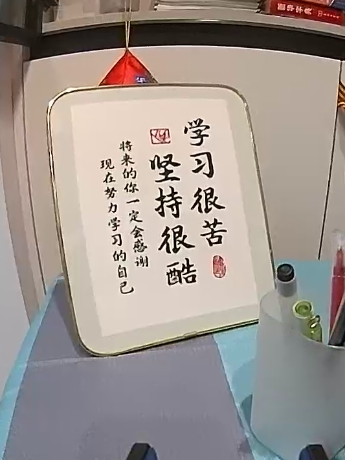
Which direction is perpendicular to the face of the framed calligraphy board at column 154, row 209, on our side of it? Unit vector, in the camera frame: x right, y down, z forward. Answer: x=0.28, y=-0.15, z=-0.95
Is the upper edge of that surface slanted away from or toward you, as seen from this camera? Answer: away from me
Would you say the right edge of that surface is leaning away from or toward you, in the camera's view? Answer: away from me
